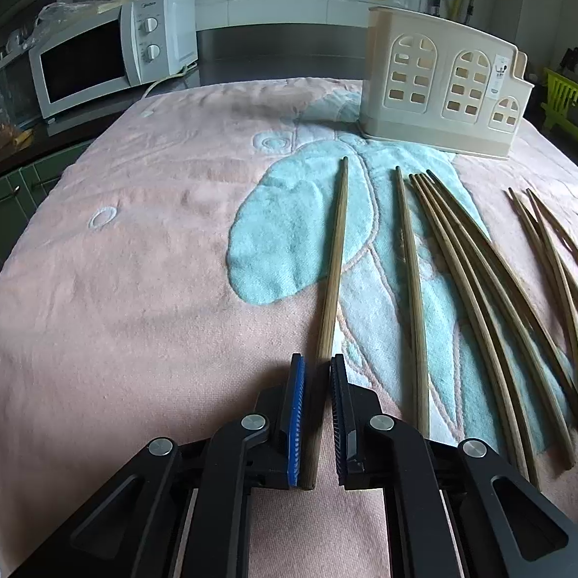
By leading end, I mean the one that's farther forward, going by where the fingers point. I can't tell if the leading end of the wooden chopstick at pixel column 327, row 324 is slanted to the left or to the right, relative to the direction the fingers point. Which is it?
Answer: To the right.
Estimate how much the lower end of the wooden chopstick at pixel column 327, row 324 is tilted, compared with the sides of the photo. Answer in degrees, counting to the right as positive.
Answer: -7
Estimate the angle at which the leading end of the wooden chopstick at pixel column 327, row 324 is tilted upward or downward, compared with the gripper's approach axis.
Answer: Upward by 37°.
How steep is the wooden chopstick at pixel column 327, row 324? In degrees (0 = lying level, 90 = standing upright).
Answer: 1°.
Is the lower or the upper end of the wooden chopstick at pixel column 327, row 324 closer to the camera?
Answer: The lower end.
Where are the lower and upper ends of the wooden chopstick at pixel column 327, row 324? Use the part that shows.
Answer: column 305, row 489 and column 347, row 156
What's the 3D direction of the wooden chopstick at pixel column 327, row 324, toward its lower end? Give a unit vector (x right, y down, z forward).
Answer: (-0.18, 0.79, -0.59)
